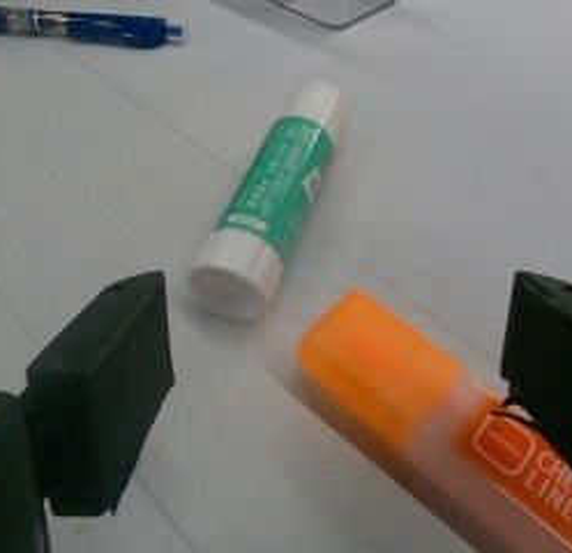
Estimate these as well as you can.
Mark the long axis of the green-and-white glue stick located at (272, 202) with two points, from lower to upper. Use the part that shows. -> (218, 314) and (329, 84)
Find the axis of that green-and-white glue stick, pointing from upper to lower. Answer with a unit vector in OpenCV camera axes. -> (-0.31, 0.77, -0.55)
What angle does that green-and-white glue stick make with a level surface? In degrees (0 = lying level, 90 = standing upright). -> 2 degrees
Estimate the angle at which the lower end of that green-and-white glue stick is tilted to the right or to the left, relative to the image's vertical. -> Left by 26 degrees
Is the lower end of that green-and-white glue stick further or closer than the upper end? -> Closer
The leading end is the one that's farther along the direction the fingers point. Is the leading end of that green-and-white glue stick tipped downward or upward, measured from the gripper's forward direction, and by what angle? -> Up by 36 degrees
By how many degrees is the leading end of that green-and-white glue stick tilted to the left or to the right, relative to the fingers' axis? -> Right by 22 degrees
